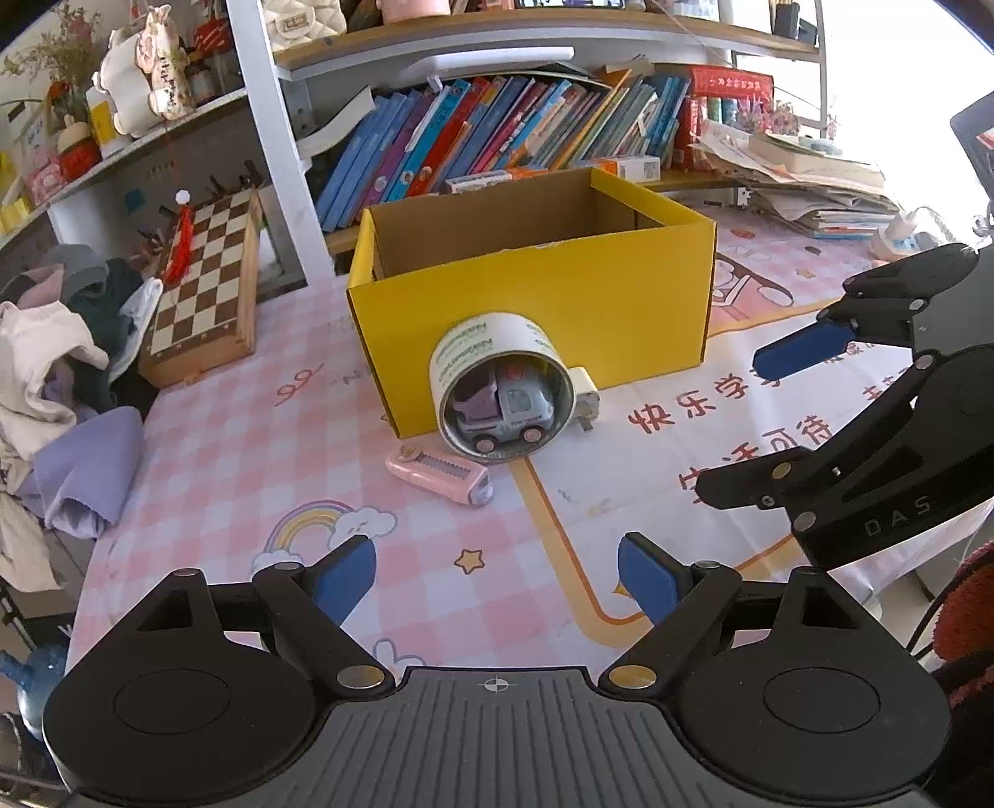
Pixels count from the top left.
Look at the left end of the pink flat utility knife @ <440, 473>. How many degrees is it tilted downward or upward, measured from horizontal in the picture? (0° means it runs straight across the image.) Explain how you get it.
Ends: left <388, 453>; right <493, 493>
Result: Upward by 21 deg
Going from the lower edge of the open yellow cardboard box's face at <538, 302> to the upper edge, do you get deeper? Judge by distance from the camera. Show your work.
Normal (right, down, forward): x=0.21, y=0.61, z=-0.77
Result: No
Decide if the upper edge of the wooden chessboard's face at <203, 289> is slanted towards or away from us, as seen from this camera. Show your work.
Normal (right, down, forward): x=-0.02, y=-0.43, z=-0.90
Result: Away from us
